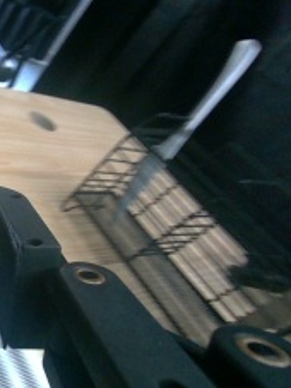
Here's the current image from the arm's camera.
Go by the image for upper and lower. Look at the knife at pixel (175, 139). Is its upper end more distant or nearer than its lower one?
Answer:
More distant.
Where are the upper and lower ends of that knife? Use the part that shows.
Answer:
(260, 42) and (110, 216)
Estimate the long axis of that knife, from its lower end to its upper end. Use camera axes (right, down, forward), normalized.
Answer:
(0.58, -0.78, 0.22)
